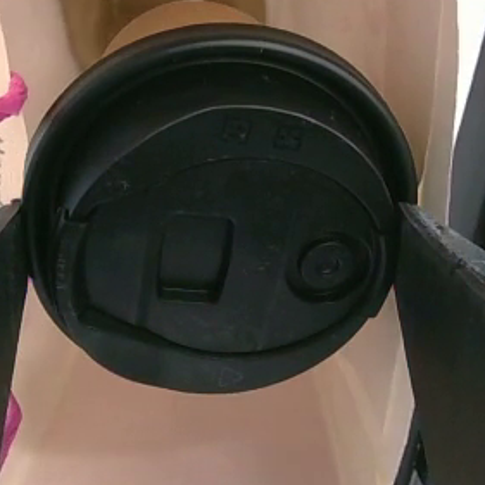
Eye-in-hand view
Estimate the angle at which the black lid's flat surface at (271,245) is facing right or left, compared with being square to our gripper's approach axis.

right by 8°

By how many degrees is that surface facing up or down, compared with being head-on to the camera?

down by 32°

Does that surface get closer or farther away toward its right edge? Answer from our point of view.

farther away

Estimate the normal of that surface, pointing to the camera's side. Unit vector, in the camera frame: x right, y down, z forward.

x=0.16, y=0.52, z=-0.84

